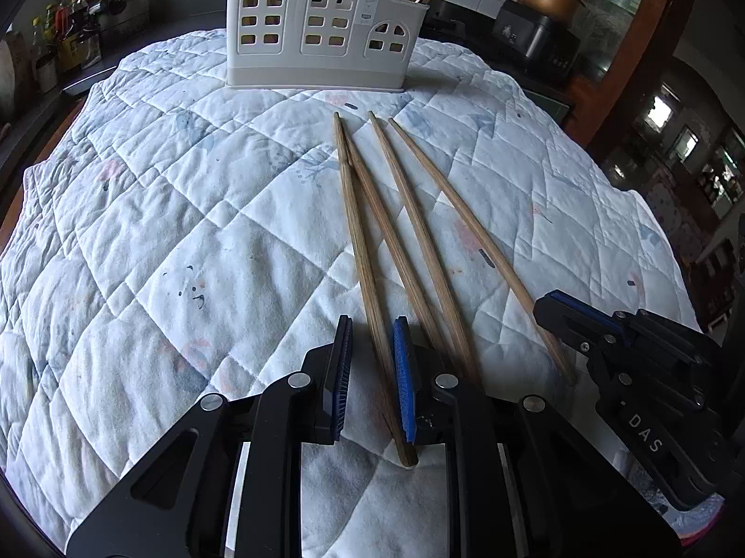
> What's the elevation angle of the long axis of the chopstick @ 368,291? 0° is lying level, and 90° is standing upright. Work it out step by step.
Ends: lower 405,467; upper 335,112
Axis, upper to lower (right, down, forward): (0.18, 0.88, -0.44)
Up: (0.20, -0.48, -0.85)
Result: 1 degree
